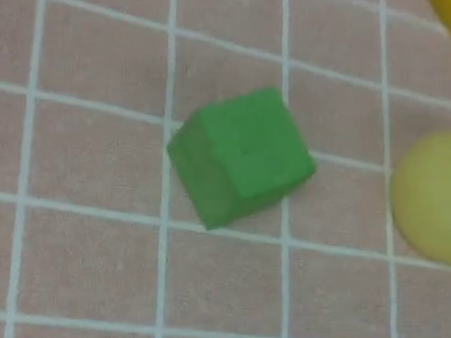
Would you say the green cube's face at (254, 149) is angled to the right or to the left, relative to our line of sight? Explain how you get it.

Normal (right, down, forward): [0.38, -0.39, -0.84]
Result: right

